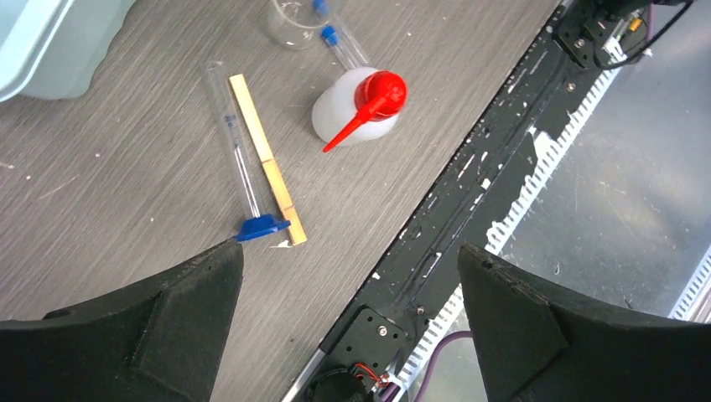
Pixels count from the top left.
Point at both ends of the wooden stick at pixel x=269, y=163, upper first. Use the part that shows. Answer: x=234, y=76 and x=301, y=243
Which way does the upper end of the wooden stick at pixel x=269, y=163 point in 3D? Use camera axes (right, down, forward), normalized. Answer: [-0.36, -0.93, -0.08]
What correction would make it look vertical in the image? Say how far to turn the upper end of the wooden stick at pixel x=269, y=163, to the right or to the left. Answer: Turn it to the right by 22°
